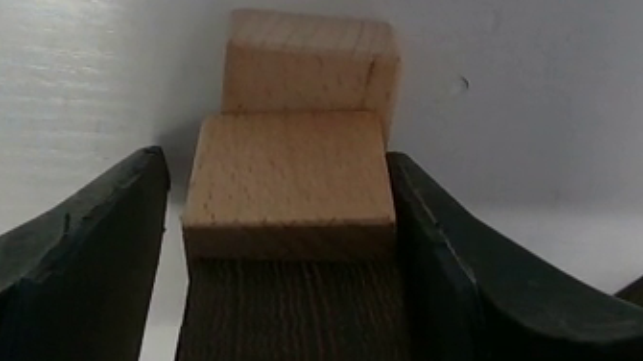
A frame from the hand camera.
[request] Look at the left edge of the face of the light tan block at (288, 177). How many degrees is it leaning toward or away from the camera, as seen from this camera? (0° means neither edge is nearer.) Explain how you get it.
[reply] Normal (right, down, forward): (-0.01, -0.80, -0.60)
Result: away by 3 deg
